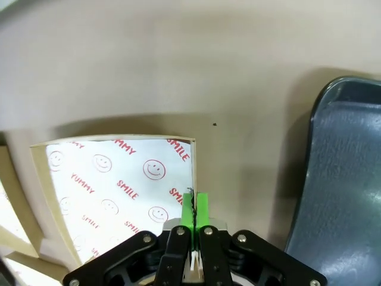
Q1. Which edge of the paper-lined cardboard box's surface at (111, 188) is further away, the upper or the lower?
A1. Lower

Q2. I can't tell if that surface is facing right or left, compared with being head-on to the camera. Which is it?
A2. Left

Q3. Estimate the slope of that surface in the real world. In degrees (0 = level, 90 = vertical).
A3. 1°

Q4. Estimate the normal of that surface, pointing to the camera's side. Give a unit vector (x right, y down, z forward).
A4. (-0.07, 0.32, -0.94)

